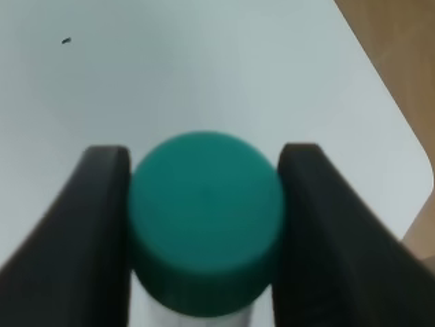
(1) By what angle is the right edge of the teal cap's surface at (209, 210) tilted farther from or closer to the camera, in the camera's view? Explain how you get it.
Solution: Normal (right, down, forward): (0.04, -0.56, -0.83)
Result: 2 deg farther
